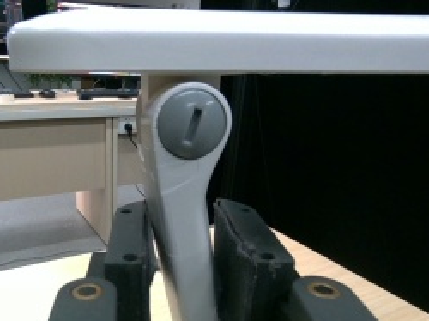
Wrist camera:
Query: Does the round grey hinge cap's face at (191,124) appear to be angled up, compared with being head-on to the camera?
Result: no
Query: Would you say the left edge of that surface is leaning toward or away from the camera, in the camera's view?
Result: toward the camera
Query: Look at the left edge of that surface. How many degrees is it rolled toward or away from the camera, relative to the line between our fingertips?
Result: toward the camera by 8 deg
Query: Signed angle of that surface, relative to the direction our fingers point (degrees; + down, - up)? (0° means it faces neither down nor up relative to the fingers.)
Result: 8
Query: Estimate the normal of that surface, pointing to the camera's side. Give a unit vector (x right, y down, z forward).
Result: [0.28, 0.32, -0.91]
